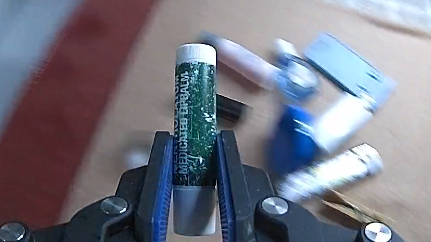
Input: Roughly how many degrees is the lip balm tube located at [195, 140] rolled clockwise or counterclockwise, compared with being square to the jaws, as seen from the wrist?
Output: 1 degree CW.
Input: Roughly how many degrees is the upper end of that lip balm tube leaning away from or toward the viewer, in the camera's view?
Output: 5 degrees away.
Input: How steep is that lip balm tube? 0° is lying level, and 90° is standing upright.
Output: 15 degrees.
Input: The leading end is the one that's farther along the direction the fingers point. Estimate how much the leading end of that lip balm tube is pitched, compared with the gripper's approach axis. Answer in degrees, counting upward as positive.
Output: 56
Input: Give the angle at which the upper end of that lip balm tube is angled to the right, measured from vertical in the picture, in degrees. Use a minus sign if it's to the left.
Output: 1
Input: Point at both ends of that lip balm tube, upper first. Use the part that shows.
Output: [196, 43] and [194, 236]
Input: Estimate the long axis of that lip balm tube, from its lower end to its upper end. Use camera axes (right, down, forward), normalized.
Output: x=0.00, y=-0.99, z=0.14
